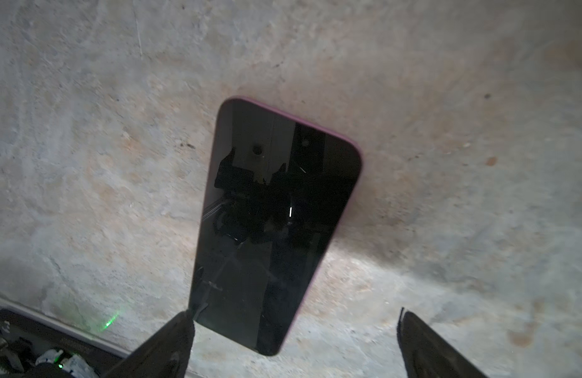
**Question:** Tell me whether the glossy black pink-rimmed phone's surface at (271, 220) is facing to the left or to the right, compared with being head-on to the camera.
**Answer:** left

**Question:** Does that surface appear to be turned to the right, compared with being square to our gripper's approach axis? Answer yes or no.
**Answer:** no

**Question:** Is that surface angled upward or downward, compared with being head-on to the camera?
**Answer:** down

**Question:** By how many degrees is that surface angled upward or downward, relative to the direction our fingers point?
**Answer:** up by 6 deg

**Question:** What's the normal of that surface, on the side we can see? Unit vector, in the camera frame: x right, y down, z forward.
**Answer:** (-0.21, 0.29, -0.93)

